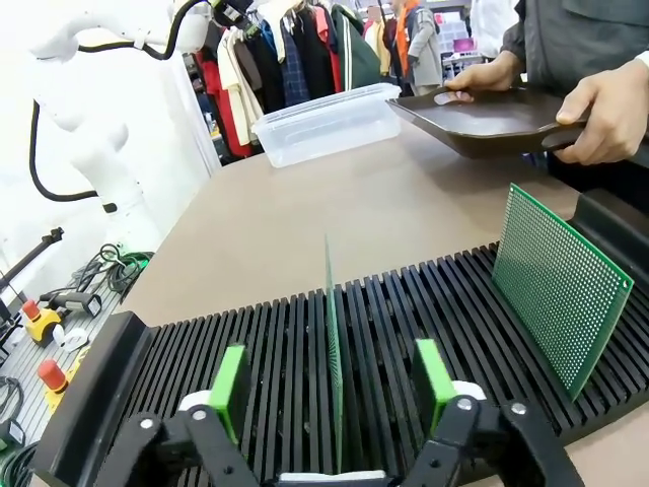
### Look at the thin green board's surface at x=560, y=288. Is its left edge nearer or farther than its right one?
Farther

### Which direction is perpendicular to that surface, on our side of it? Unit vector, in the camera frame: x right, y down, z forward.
[-1.00, 0.03, -0.02]

